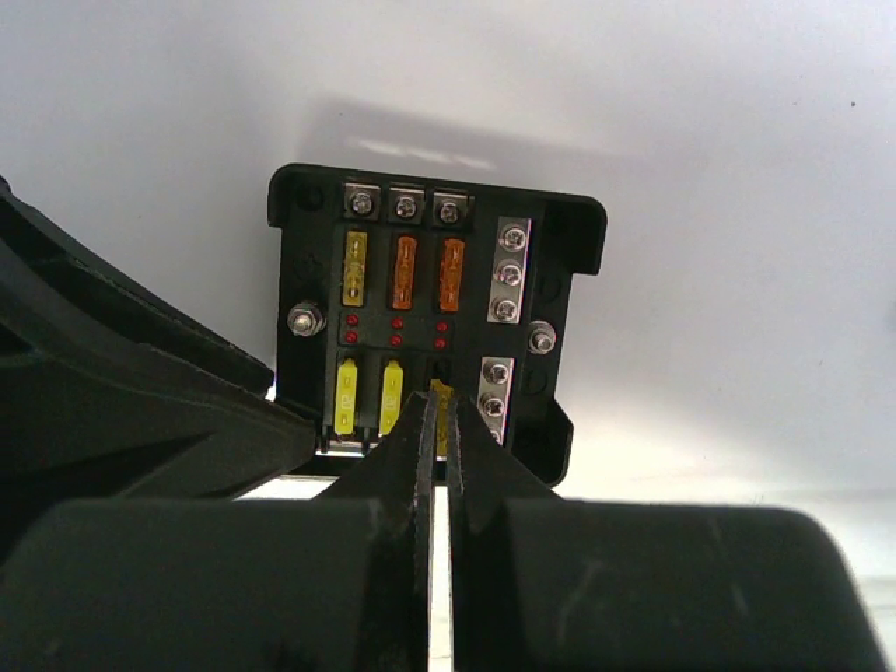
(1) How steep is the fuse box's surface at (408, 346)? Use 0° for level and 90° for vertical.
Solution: 4 degrees.
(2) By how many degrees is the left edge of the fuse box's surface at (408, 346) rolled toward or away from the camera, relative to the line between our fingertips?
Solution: Toward by 3 degrees.
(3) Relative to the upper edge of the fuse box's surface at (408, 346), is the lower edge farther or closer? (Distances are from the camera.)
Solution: Farther.
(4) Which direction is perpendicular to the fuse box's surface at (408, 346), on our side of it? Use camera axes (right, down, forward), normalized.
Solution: (0.04, 0.21, -0.98)
